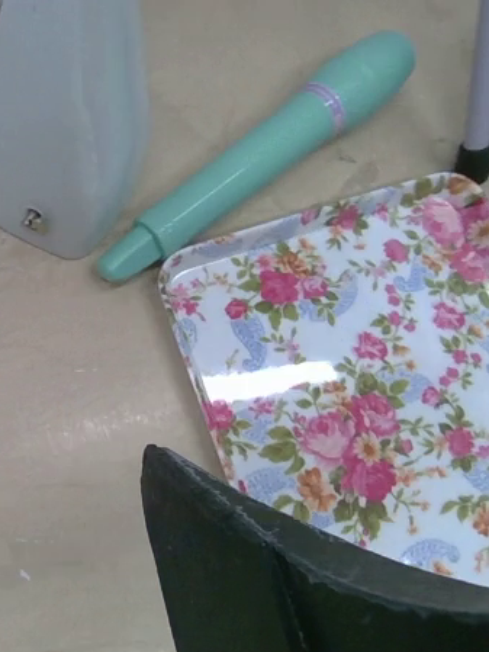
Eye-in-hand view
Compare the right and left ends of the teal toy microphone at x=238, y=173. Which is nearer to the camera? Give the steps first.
Ends: right x=411, y=43; left x=101, y=276
Axis, left to right (right, down, forward): (0.71, -0.59, 0.39)
Result: left
